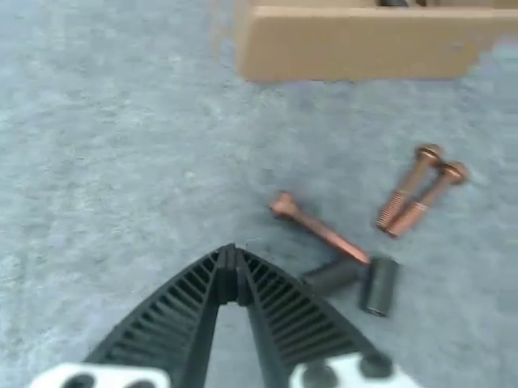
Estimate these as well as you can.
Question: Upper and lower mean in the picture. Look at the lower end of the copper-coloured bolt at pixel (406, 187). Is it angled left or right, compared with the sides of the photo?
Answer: Left.

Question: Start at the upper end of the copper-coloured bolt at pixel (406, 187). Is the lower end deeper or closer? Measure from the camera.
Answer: Closer.

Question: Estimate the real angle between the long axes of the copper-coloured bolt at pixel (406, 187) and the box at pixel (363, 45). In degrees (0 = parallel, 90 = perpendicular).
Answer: 46°.

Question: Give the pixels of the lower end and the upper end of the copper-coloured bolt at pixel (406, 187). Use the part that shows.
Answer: (378, 227) and (437, 145)

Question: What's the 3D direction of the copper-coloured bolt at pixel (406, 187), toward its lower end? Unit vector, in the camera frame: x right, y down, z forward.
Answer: [-0.62, 0.75, -0.23]

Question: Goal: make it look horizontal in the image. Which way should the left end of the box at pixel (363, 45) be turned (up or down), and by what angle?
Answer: Turn it up by 1°.

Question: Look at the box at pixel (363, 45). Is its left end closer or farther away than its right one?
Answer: Closer.

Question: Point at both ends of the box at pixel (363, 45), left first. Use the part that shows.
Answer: (234, 47) and (516, 43)

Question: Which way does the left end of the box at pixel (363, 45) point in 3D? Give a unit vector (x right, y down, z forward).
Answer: [-0.99, 0.07, -0.12]

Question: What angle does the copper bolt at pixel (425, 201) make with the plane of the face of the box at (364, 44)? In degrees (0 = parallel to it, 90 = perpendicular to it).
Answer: 38°.

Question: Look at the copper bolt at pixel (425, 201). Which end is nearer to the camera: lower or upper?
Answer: Lower.

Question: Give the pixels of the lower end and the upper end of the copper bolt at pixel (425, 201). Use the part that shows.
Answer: (391, 235) and (461, 163)

